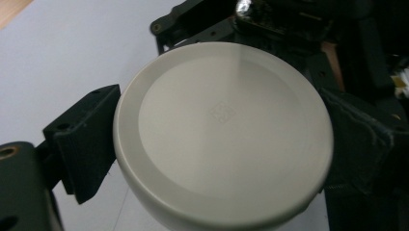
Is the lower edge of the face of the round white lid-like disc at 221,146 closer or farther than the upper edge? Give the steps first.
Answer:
Normal (right, down, forward): x=0.02, y=-0.50, z=-0.87
Result: closer
